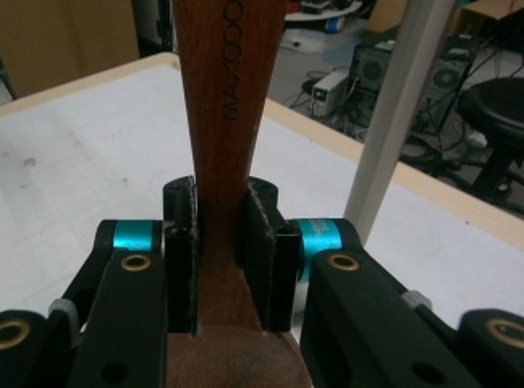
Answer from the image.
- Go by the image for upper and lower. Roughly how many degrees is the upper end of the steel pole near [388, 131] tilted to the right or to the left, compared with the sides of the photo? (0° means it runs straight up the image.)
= 18 deg right
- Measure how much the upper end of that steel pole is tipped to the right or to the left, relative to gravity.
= 1 deg left
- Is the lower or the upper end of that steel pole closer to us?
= upper
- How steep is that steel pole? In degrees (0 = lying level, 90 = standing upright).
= 88 deg
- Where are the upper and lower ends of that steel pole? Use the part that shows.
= [431, 0] and [352, 241]
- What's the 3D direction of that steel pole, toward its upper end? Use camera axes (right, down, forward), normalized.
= (0.06, -0.77, -0.64)
